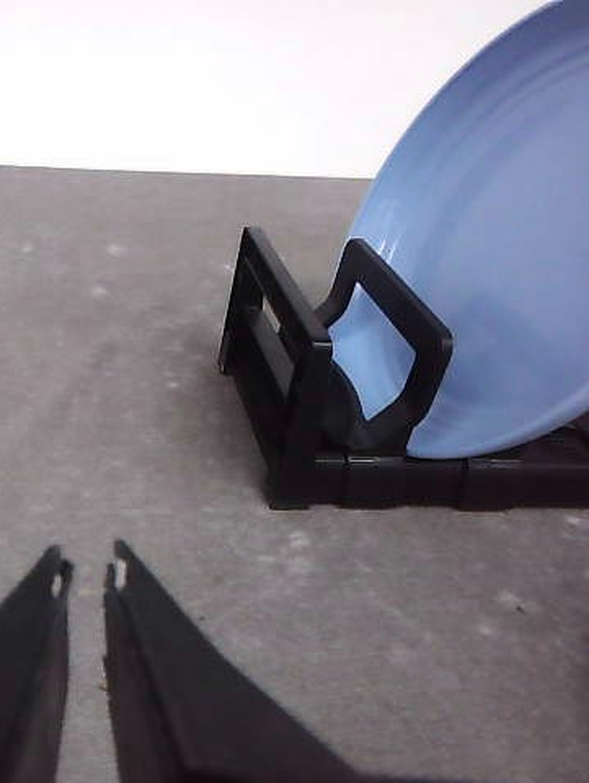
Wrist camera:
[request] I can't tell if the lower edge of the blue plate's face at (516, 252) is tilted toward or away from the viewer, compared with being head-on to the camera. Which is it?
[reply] Toward
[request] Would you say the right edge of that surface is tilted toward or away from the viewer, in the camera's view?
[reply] Toward
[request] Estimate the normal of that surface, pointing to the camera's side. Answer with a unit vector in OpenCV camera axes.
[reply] (-0.81, -0.30, -0.50)
